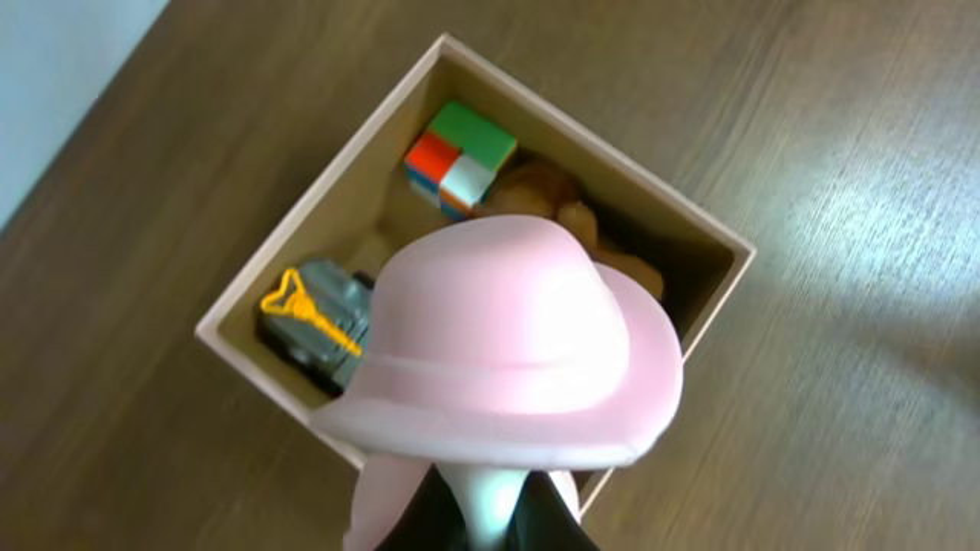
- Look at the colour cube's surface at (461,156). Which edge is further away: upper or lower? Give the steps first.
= Normal (right, down, forward): x=-0.06, y=-0.09, z=-0.99
Result: the upper edge
